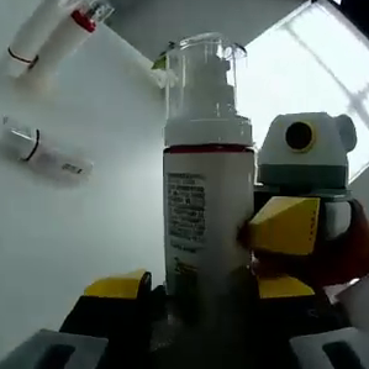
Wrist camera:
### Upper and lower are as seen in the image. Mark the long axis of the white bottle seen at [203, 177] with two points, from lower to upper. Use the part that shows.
[208, 320] and [197, 34]

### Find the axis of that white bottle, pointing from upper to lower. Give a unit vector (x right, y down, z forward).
[0.04, 1.00, 0.04]

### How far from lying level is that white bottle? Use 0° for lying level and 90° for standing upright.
35 degrees

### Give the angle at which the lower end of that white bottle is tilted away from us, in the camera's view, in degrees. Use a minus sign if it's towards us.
1

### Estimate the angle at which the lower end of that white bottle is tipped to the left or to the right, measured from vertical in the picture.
to the right by 2 degrees

